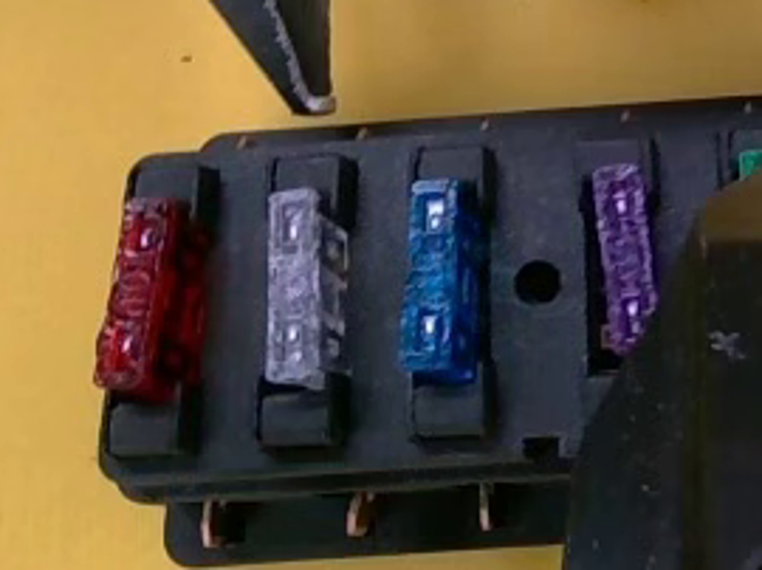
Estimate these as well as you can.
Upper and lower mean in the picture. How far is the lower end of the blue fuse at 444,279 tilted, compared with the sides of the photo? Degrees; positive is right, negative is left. -3
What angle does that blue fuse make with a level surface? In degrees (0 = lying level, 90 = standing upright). 7 degrees
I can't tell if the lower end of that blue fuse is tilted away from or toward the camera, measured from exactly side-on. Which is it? toward
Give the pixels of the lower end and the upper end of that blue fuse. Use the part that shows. 439,382 and 449,179
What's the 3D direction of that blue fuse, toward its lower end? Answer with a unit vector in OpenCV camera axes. x=-0.05, y=0.95, z=-0.31
